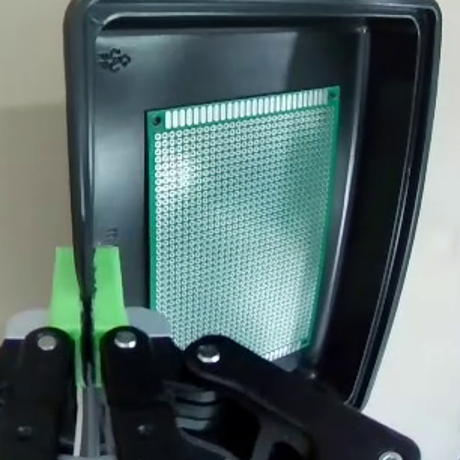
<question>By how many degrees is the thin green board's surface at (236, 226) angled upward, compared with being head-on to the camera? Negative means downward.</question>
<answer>-27</answer>
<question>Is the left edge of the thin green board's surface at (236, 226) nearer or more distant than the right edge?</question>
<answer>nearer</answer>
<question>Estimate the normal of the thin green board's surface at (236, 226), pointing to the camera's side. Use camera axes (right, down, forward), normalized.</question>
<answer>(0.47, 0.41, -0.78)</answer>
